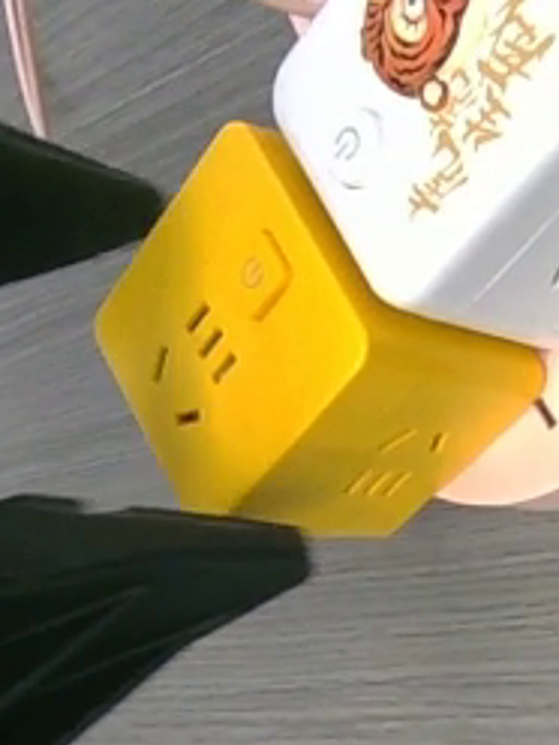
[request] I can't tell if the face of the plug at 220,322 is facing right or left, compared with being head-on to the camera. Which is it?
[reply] left
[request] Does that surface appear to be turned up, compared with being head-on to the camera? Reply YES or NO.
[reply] YES
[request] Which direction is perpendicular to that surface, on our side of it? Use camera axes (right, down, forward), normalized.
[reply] x=-0.71, y=-0.09, z=-0.70
